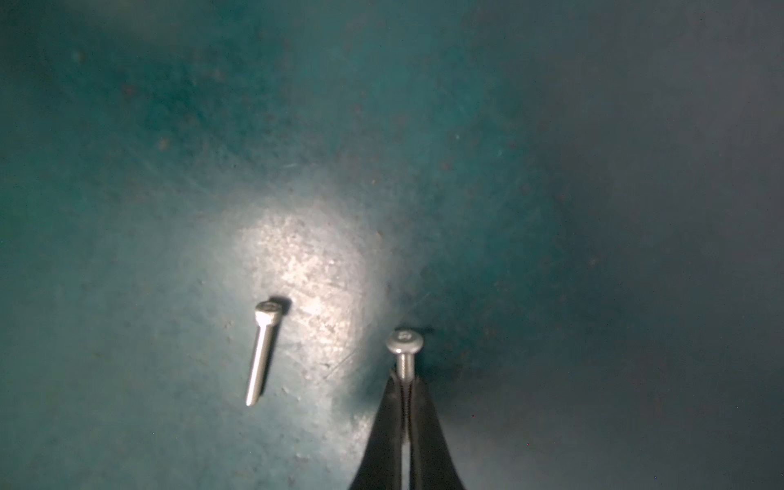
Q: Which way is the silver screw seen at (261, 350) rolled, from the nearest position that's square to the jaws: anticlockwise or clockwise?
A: clockwise
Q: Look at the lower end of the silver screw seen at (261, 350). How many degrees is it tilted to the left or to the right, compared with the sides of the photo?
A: 12° to the left
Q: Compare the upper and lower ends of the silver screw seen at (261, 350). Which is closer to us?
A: the upper end
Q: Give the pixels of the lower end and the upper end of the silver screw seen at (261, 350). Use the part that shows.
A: (250, 406) and (271, 301)
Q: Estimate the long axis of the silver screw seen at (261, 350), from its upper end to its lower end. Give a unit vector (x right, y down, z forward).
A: (-0.29, 0.93, 0.22)
